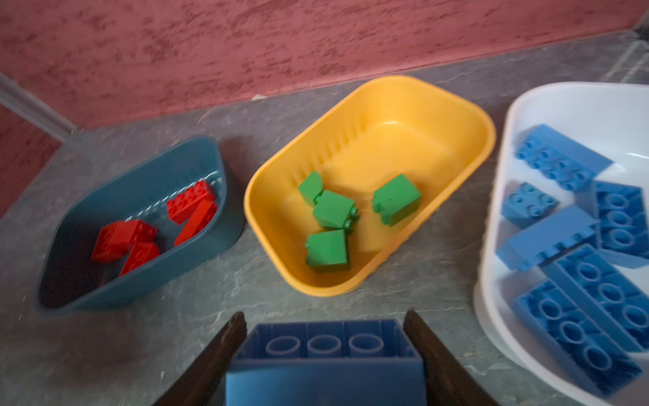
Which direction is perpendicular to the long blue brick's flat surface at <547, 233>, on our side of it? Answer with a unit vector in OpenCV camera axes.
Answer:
x=-0.25, y=-0.45, z=-0.86
